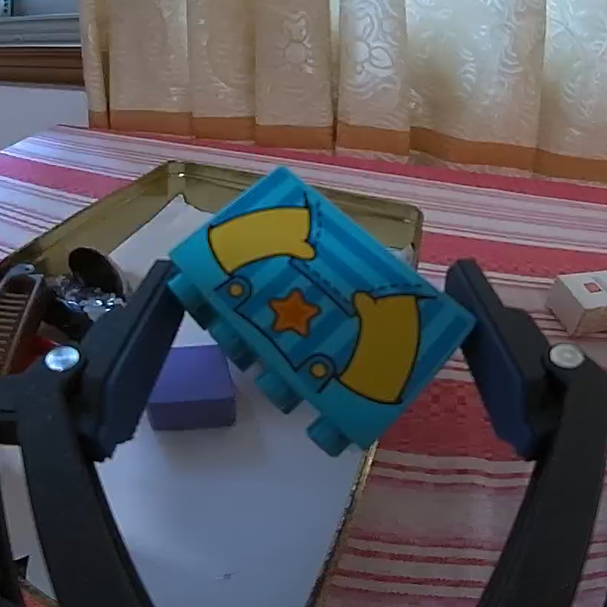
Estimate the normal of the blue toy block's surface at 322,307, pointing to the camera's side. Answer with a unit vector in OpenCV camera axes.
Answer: (0.00, -0.34, -0.94)
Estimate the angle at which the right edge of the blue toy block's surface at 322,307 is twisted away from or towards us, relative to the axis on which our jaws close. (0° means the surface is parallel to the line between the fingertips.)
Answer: 0°
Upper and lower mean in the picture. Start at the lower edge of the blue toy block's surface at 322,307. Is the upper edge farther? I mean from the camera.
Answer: yes
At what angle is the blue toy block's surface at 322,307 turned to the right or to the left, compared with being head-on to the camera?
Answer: 2° to the right
